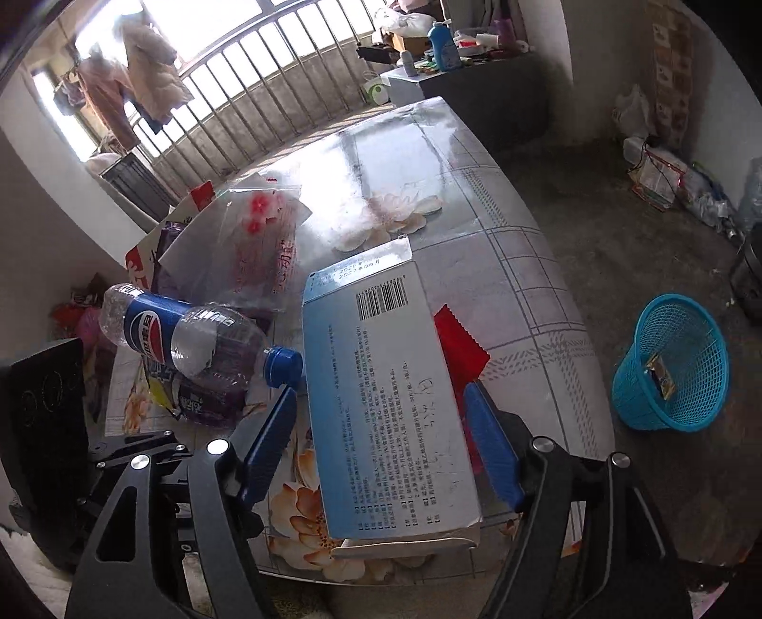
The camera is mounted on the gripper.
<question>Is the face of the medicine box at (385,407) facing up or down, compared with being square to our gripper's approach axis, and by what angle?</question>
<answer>40 deg up</answer>
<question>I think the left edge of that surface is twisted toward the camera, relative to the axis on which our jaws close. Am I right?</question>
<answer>no</answer>
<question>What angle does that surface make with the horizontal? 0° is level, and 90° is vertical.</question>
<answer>7 deg</answer>
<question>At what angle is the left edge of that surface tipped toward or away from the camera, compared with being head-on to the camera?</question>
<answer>21 deg away</answer>
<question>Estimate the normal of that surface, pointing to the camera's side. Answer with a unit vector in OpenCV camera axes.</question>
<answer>[-0.37, -0.40, -0.84]</answer>
